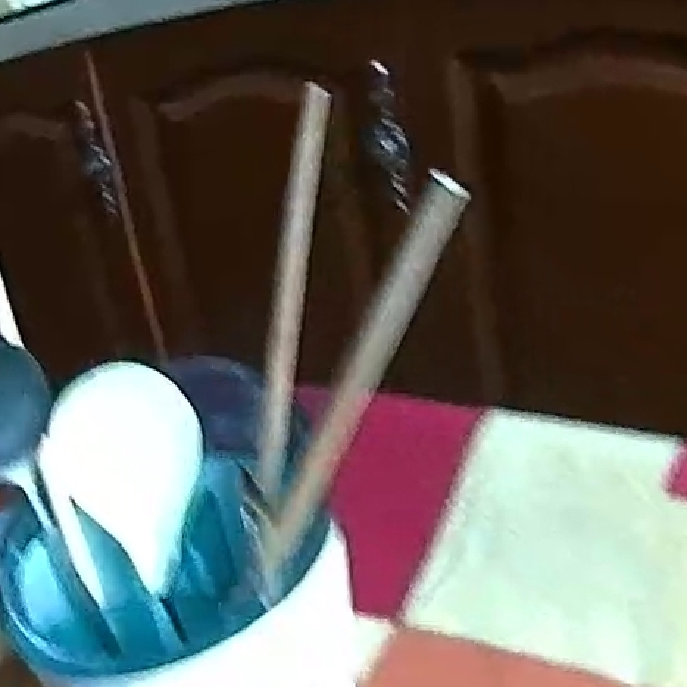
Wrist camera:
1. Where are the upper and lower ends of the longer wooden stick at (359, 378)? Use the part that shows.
(457, 179) and (268, 580)
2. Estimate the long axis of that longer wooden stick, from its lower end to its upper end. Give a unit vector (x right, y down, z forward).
x=0.38, y=-0.84, z=-0.39
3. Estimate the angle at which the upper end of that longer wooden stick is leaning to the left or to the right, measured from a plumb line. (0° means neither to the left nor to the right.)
To the right by 33°
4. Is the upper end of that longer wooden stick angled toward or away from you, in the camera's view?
Toward me
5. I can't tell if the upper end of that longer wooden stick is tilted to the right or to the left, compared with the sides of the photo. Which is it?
To the right
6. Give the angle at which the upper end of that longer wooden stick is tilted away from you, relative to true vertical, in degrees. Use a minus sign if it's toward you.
-3
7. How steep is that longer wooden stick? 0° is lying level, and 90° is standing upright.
57°
